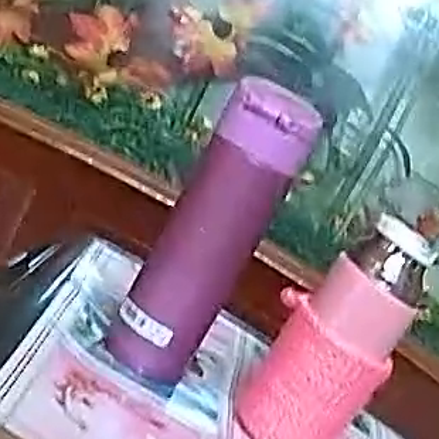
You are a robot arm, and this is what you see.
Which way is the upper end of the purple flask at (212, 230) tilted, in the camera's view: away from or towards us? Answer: Towards.
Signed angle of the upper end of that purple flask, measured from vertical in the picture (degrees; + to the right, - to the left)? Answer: 29
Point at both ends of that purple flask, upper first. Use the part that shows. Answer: (287, 89) and (132, 371)
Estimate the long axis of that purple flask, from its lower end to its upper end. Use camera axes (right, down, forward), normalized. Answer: x=0.49, y=-0.86, z=-0.14
